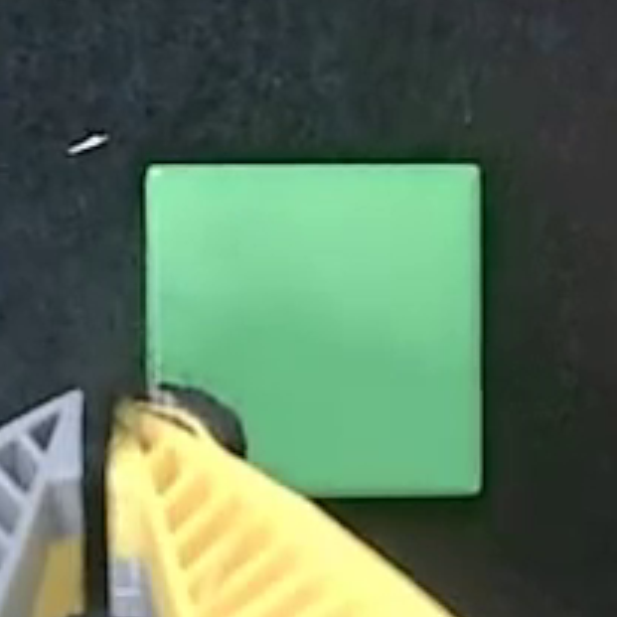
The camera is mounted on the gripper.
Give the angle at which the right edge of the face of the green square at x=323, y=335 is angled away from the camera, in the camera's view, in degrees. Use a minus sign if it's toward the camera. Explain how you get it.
Normal (right, down, forward): (0.10, 0.06, -0.99)
Result: 7

